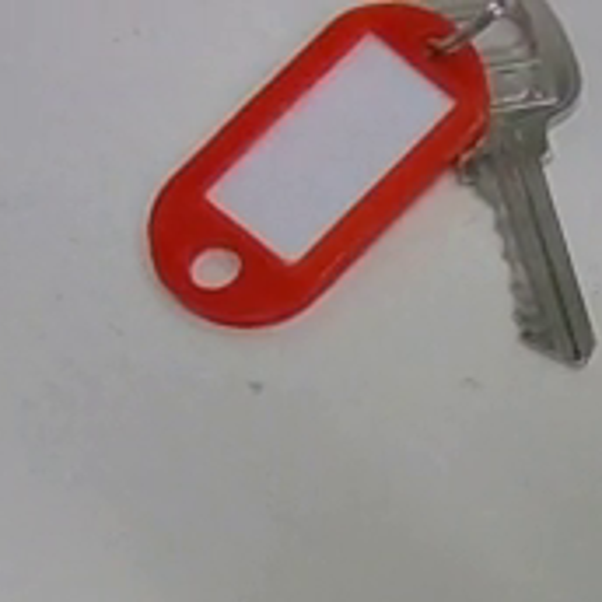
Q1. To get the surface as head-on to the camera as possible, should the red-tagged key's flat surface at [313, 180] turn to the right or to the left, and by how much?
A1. turn it right by 13°

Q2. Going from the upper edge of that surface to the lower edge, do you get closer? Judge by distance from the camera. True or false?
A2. true

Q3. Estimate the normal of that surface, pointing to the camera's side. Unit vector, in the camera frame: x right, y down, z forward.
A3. [-0.21, -0.49, -0.85]

